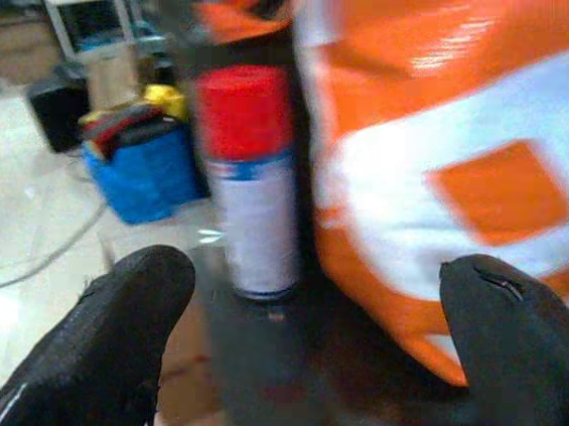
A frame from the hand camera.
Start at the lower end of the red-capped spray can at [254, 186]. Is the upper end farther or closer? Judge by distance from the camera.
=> Closer
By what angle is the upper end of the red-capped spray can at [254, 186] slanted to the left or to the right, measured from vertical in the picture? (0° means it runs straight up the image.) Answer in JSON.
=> {"direction": "left", "degrees": 8}
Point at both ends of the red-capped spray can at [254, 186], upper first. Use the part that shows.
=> [238, 65] and [270, 299]
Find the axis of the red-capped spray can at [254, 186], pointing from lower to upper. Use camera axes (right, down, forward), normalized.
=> x=-0.07, y=-0.83, z=-0.56
